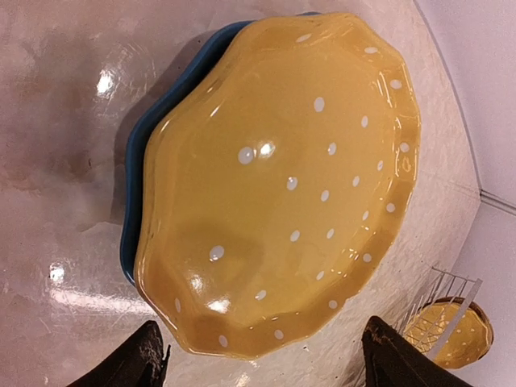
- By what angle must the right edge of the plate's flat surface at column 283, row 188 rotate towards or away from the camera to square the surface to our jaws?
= Turn it 34 deg towards the camera.
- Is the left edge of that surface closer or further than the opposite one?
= Closer.
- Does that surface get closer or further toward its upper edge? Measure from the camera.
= Closer.
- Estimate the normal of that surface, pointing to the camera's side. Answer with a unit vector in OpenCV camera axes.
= (0.56, 0.34, -0.75)
